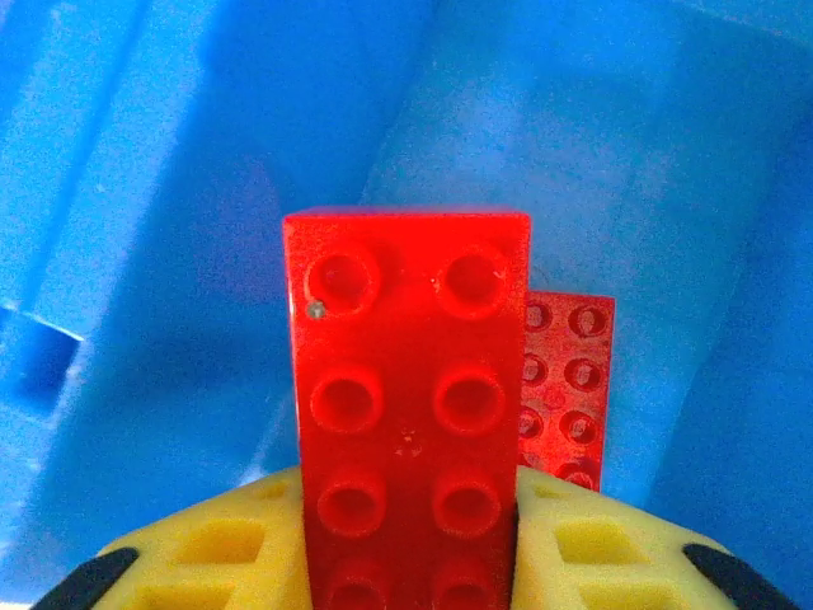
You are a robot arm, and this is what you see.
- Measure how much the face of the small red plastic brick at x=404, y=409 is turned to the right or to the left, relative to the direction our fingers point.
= 1° right.
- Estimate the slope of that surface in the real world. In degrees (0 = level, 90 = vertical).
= 14°.
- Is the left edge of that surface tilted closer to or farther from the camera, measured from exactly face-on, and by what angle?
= 1° closer.
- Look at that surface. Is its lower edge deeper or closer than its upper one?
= Deeper.
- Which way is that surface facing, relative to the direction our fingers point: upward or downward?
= Up.
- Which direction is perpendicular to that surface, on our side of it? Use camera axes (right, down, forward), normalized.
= [0.01, 0.19, -0.98]
